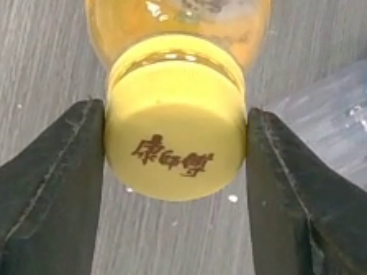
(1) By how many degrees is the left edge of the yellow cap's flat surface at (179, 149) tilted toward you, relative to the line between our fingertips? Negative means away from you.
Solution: 2
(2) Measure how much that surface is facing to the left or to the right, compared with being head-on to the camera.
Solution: 2 degrees to the right.
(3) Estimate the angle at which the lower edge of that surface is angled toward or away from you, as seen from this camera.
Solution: 36 degrees away from me.
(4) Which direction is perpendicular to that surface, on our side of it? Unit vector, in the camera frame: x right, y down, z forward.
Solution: x=0.04, y=0.57, z=-0.82
